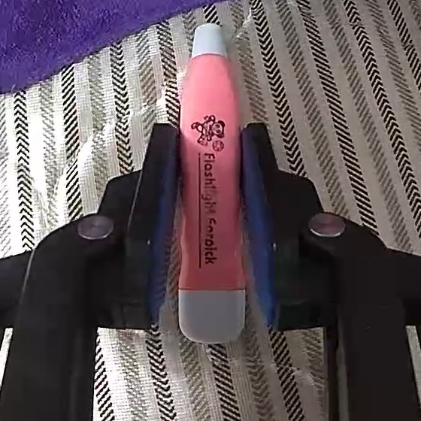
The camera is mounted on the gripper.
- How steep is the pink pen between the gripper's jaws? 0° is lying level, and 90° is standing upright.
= 1 degree.
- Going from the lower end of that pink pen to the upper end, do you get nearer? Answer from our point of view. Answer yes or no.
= No.
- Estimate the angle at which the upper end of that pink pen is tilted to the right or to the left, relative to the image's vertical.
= 1 degree to the left.
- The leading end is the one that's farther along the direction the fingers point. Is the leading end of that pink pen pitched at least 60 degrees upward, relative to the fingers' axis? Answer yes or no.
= No.
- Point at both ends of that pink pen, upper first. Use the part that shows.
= (209,24) and (213,343)
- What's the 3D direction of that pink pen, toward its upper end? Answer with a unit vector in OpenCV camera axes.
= (-0.01, -0.99, 0.13)
